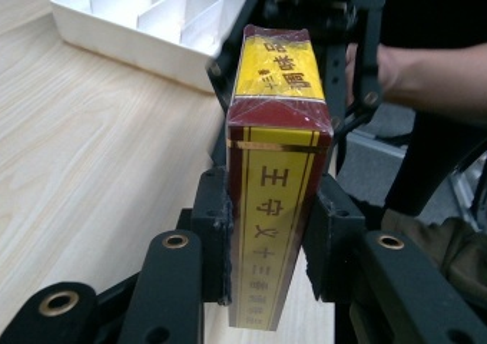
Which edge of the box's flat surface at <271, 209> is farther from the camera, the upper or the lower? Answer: Lower.
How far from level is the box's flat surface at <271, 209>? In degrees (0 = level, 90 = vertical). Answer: 79 degrees.
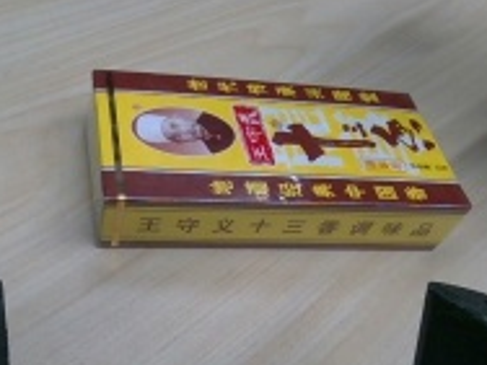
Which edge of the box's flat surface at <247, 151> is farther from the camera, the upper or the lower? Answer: Upper.
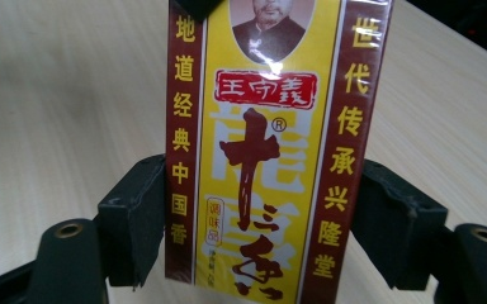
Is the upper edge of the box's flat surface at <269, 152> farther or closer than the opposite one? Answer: Closer.
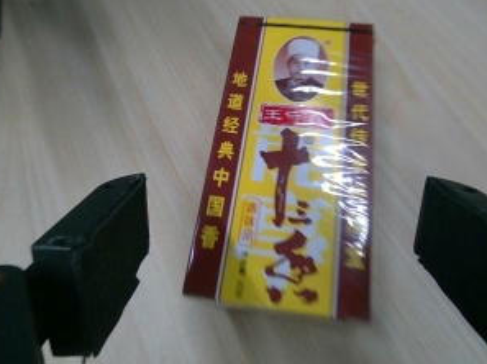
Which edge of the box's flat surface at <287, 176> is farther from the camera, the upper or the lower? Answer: Upper.
